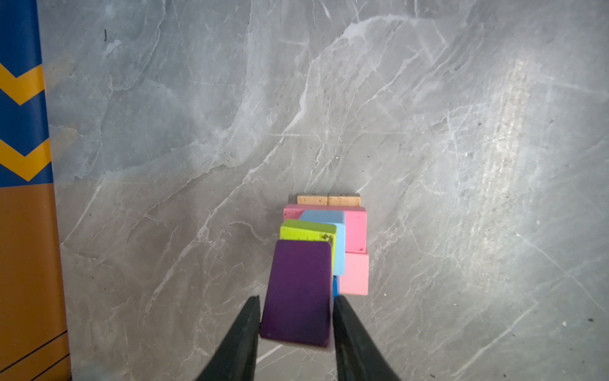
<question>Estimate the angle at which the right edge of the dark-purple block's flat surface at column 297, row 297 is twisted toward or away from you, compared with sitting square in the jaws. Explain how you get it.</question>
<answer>Normal (right, down, forward): x=-0.08, y=-0.52, z=-0.85
Line between the fingertips: x=1.00, y=0.00, z=0.05
Result: 7 degrees toward</answer>
